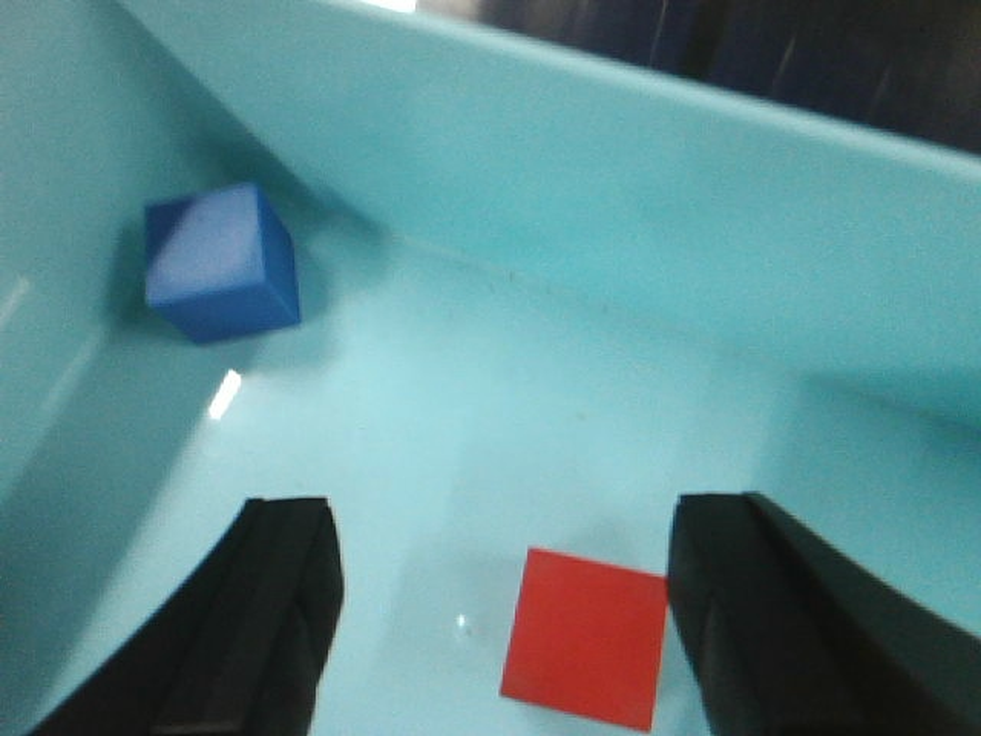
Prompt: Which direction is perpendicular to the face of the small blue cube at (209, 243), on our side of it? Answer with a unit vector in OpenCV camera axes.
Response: [-0.05, -0.37, -0.93]

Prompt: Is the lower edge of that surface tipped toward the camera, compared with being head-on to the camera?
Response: yes

